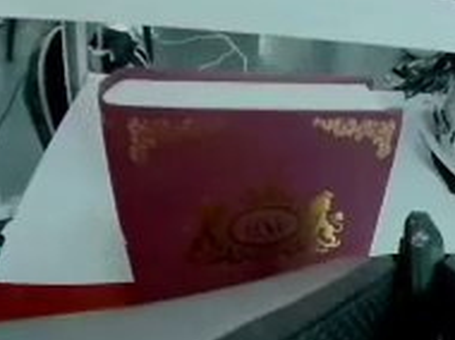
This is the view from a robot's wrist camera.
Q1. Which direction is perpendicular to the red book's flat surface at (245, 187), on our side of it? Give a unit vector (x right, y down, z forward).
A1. [0.04, 0.58, -0.81]

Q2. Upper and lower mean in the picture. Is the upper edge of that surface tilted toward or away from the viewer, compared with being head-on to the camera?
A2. toward the viewer

